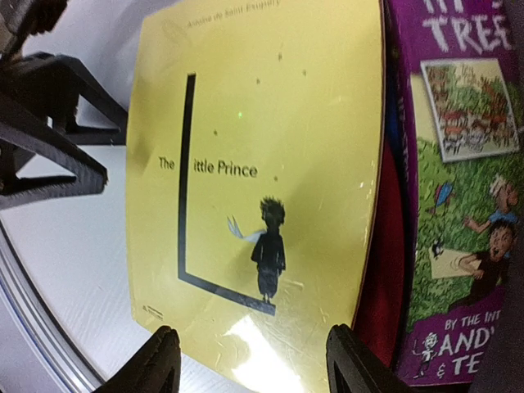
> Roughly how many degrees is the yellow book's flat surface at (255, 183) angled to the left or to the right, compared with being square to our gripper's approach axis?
29 degrees left
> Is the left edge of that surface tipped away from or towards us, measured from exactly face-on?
away
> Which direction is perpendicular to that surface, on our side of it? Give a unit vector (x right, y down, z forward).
[-0.45, 0.08, -0.89]
